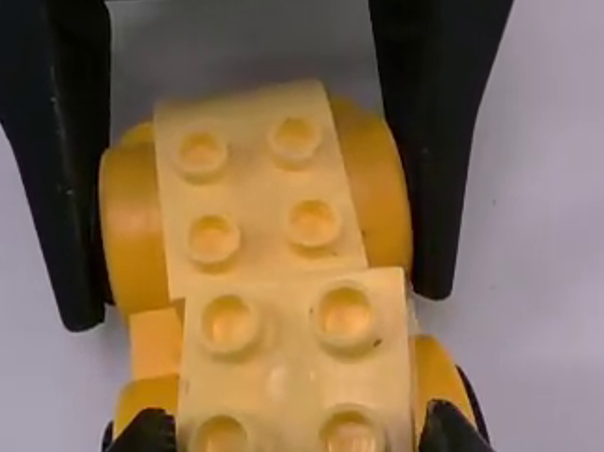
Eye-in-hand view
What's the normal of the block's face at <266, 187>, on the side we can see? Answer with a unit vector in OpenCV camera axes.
(-0.01, -0.36, -0.93)
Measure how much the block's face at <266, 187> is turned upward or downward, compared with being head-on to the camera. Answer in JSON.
{"direction": "up", "degrees": 24}
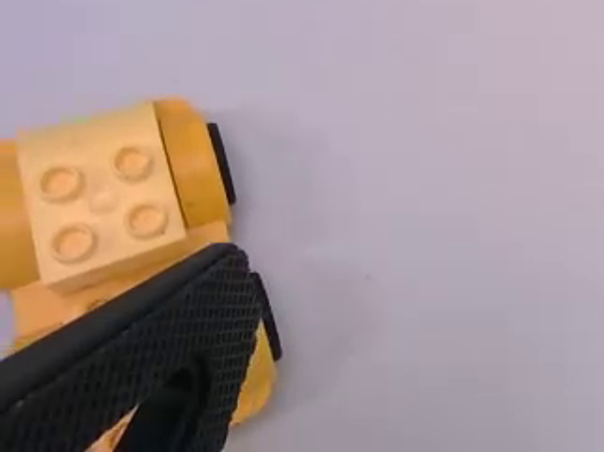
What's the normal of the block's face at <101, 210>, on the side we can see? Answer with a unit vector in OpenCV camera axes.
(0.08, -0.23, -0.97)
